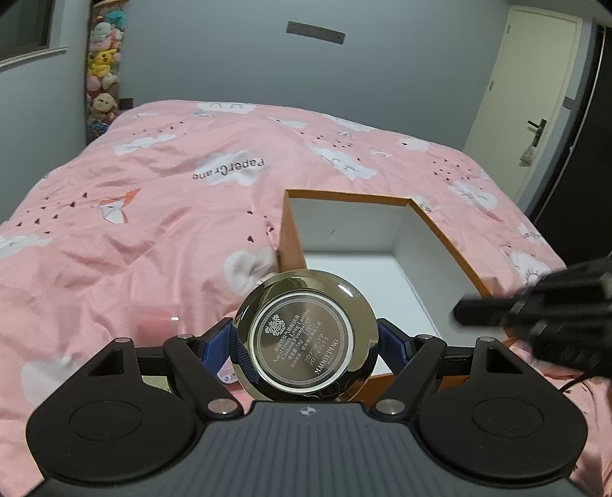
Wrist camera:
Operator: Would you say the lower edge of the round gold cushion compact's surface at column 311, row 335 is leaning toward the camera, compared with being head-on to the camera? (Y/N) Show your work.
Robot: Normal (right, down, forward): (-0.09, -0.46, -0.89)
Result: Y
